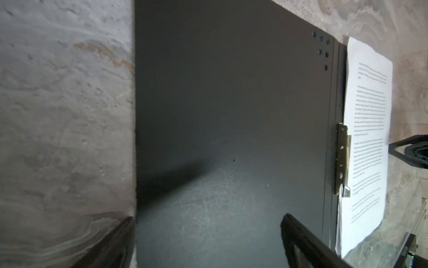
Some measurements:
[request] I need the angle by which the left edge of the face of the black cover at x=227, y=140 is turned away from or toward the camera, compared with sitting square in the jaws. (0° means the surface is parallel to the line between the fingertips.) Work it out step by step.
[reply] Normal (right, down, forward): x=0.50, y=0.02, z=-0.87
Line between the fingertips: x=1.00, y=0.00, z=0.05
Result: Toward the camera by 27 degrees
